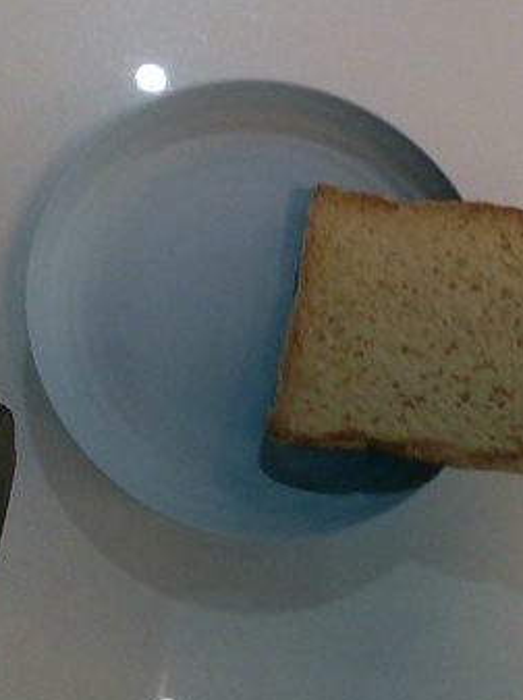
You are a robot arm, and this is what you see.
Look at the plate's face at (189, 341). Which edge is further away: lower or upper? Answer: The upper edge
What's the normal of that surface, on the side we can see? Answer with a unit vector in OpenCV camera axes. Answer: (0.16, -0.28, -0.95)
